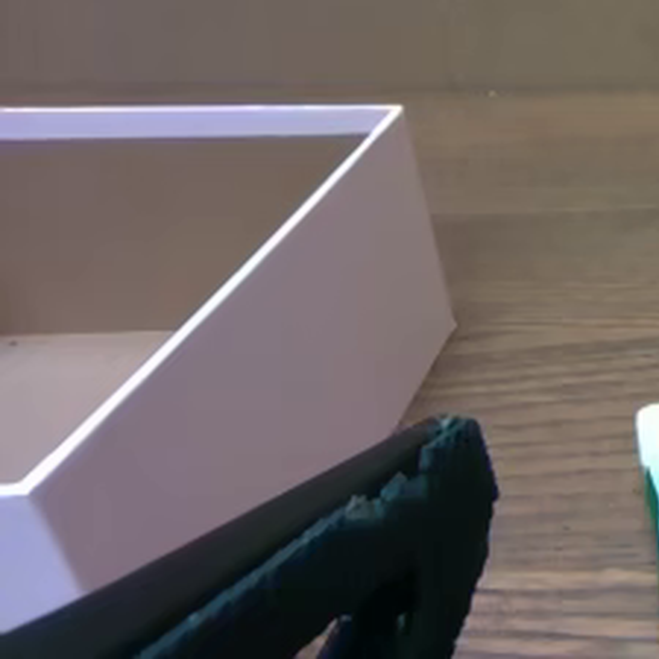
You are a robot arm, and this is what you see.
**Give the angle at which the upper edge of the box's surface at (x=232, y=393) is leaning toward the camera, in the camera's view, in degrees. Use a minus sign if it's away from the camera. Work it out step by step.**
Normal (right, down, forward): (0.89, 0.02, -0.45)
Result: 4

